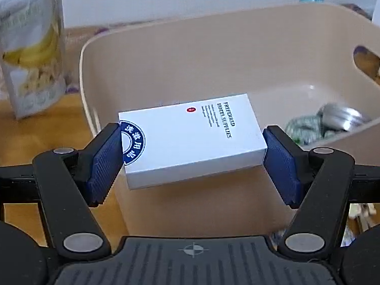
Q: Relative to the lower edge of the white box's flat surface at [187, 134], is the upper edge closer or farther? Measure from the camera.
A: farther
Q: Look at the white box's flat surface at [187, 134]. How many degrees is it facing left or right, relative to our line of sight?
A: left by 5°
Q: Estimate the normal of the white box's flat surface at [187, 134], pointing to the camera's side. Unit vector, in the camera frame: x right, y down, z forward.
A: (-0.06, -0.53, -0.85)
